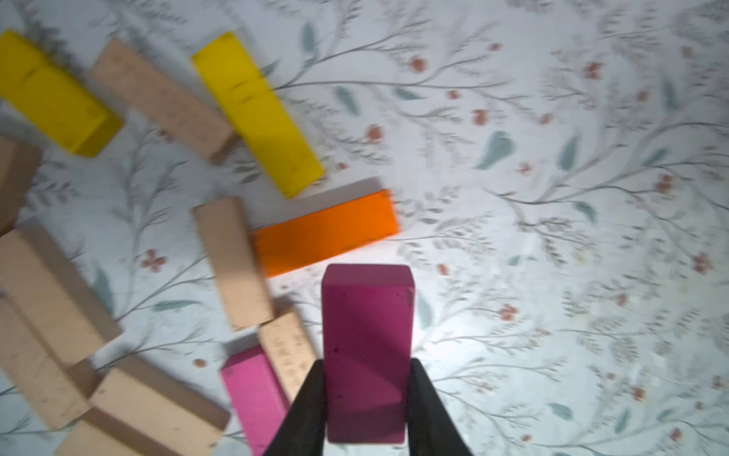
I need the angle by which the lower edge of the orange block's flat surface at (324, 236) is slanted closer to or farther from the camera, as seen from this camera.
farther from the camera by 7°
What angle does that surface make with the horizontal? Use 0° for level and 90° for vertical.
1°
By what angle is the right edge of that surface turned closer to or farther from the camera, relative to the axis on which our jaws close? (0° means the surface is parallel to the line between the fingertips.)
farther from the camera by 8°
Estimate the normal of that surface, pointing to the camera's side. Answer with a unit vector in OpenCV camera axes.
(0.13, 0.10, -0.99)
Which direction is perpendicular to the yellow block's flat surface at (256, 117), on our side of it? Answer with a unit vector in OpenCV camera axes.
(0.14, 0.07, -0.99)
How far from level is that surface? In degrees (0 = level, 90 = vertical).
1°
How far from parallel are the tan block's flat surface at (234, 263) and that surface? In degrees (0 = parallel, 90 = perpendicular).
1°
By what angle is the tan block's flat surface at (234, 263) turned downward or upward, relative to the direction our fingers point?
upward by 23°
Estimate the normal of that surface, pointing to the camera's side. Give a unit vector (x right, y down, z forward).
(0.15, 0.07, -0.99)
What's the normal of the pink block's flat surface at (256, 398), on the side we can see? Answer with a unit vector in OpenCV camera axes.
(0.13, 0.10, -0.99)
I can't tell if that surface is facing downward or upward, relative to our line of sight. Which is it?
downward
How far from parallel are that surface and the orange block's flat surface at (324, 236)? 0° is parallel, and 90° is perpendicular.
0°
